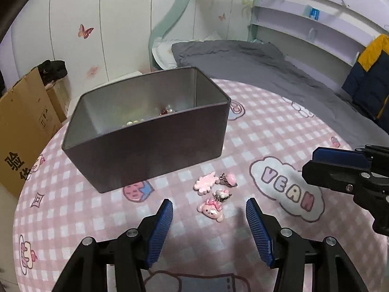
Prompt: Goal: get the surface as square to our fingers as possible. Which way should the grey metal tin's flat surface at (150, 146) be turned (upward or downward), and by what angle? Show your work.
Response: Normal (right, down, forward): (0.35, 0.68, -0.64)
Fingers: (0.08, -0.18, 0.98)
Result: turn it 38° up

